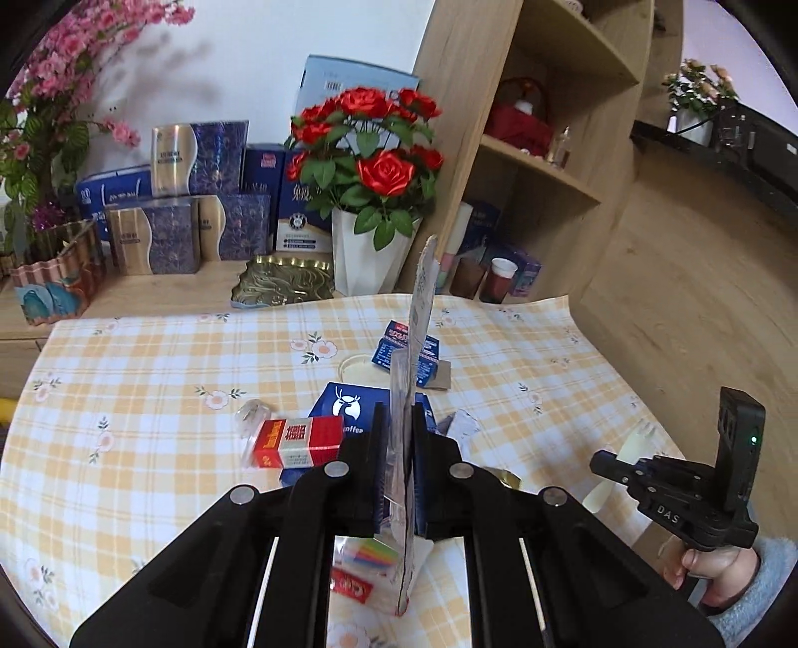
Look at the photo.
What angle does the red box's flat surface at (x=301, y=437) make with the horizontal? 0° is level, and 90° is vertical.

24 degrees

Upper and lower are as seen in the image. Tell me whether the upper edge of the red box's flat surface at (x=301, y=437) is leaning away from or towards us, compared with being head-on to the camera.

away

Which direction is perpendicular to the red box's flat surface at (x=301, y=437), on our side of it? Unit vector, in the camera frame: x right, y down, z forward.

(-0.05, -0.95, -0.32)

